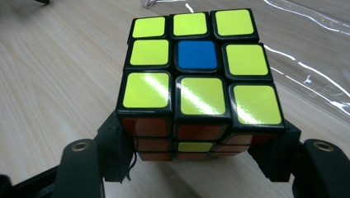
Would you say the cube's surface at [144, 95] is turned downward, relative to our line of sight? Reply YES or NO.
NO
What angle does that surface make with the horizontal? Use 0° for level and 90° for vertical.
4 degrees
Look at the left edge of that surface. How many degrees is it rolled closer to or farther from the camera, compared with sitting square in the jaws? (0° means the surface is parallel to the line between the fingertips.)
0 degrees
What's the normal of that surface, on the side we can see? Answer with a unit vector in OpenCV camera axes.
x=0.01, y=-0.50, z=-0.86
